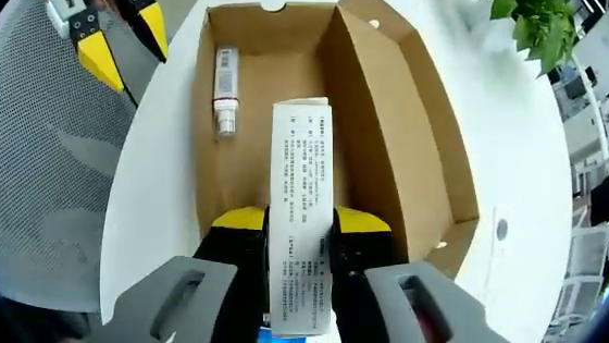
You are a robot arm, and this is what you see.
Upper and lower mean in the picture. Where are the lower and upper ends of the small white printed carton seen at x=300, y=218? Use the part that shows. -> x=302, y=335 and x=299, y=97
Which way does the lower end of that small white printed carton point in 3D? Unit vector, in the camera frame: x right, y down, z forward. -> (0.02, 1.00, -0.06)
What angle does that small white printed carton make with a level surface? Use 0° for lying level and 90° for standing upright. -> 6 deg
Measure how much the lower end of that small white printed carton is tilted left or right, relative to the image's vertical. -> 1 deg right
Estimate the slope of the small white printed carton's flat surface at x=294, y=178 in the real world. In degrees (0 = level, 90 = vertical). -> 10 deg
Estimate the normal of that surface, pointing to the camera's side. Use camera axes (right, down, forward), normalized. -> (0.02, -0.10, -0.99)
